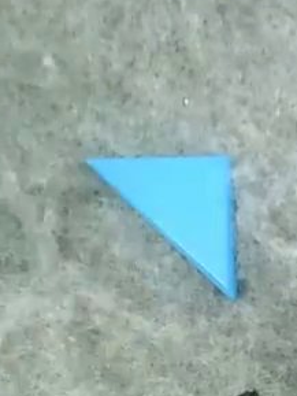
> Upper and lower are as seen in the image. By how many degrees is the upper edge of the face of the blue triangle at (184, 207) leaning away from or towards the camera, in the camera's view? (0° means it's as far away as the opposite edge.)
away by 7 degrees
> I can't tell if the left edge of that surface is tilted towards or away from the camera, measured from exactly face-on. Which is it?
away
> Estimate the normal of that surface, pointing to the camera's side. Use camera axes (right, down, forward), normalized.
(-0.22, -0.13, -0.97)
